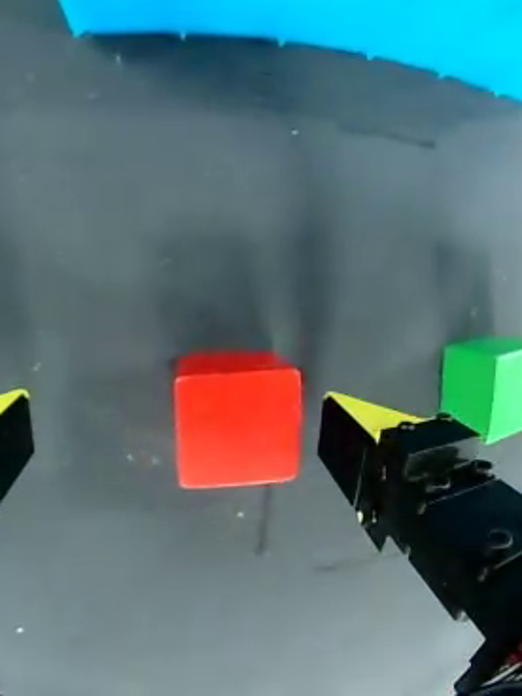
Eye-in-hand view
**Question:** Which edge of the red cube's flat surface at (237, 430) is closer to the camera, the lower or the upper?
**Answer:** The upper edge.

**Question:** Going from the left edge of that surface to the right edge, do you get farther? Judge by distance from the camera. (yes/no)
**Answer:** Yes.

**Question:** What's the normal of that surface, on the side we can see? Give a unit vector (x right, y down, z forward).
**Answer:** [0.20, 0.17, -0.97]

